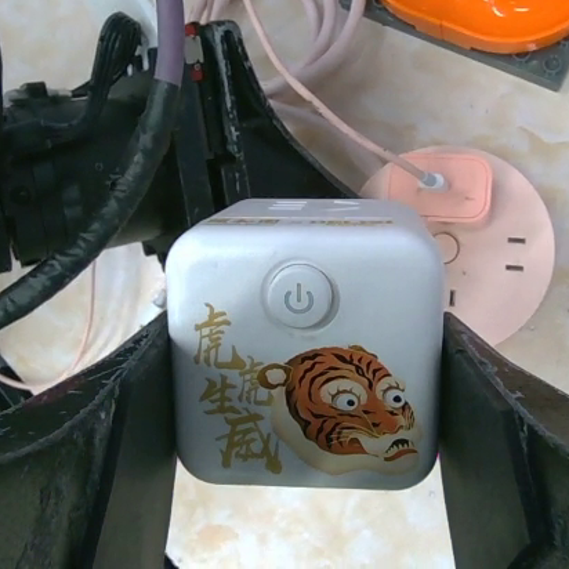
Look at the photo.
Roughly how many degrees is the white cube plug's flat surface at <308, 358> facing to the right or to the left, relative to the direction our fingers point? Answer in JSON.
{"direction": "left", "degrees": 7}
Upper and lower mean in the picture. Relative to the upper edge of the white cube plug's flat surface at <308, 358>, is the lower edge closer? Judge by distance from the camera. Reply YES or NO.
NO
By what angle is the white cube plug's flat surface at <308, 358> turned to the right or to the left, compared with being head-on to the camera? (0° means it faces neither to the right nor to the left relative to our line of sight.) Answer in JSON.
{"direction": "left", "degrees": 7}
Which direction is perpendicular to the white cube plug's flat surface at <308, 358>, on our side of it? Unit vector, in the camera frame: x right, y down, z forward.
[-0.15, 0.20, -0.97]
